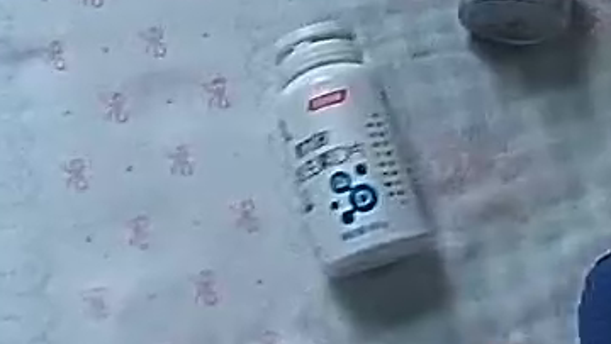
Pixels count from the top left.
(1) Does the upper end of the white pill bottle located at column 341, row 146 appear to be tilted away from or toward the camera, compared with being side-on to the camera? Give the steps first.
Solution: Ends: upper column 306, row 25; lower column 375, row 267
Axis, lower to upper (right, down, forward): x=-0.25, y=-0.92, z=0.29
Result: away
